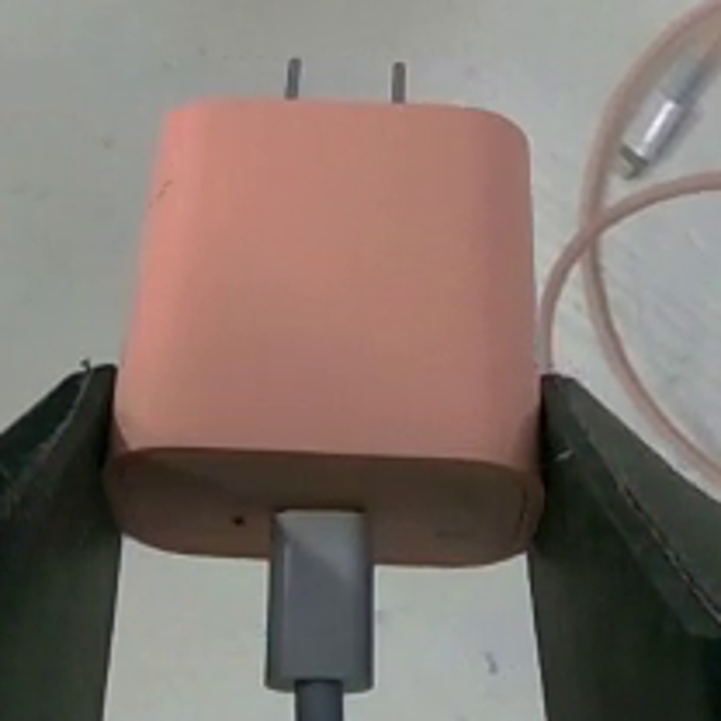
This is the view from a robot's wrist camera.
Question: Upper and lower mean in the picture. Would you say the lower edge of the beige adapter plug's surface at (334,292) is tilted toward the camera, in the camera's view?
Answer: yes

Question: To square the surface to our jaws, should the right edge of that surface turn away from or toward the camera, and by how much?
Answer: 0 degrees

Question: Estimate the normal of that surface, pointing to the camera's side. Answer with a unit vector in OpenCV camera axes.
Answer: [0.02, -0.51, -0.86]

